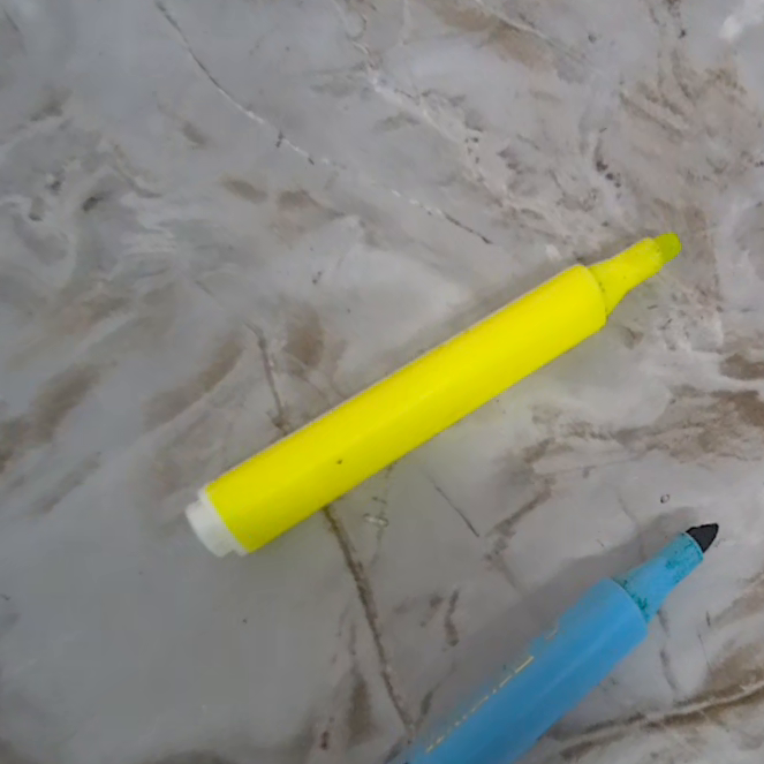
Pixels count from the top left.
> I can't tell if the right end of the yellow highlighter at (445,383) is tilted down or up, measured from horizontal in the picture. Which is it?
up
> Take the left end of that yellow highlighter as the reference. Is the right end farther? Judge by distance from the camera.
yes
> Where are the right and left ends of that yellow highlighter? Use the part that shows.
(677,238) and (198,538)
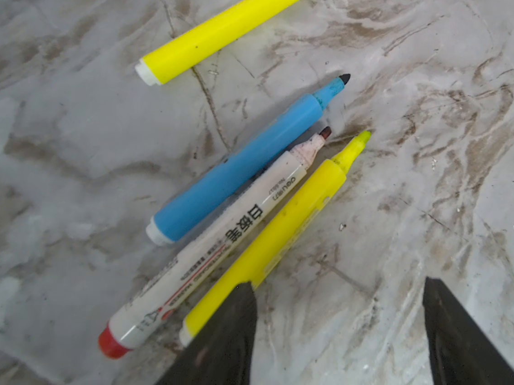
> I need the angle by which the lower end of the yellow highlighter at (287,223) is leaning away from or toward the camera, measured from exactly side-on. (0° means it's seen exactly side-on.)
0 degrees
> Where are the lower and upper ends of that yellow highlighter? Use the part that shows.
(180,340) and (370,132)
